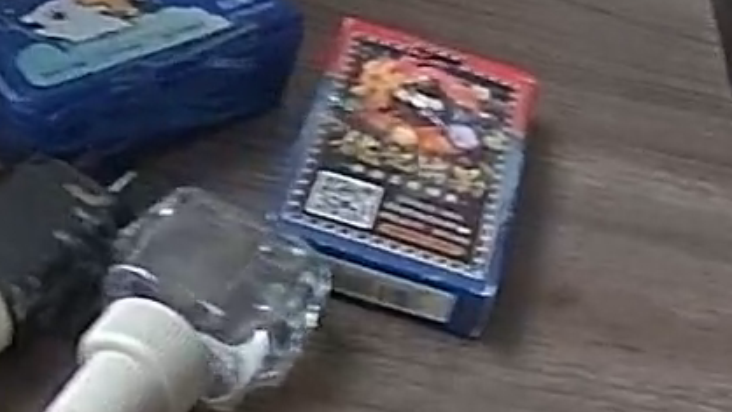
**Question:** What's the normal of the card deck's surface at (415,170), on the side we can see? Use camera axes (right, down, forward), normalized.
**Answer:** (0.21, -0.68, -0.70)

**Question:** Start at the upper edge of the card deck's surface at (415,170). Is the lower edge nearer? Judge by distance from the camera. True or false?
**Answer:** True.

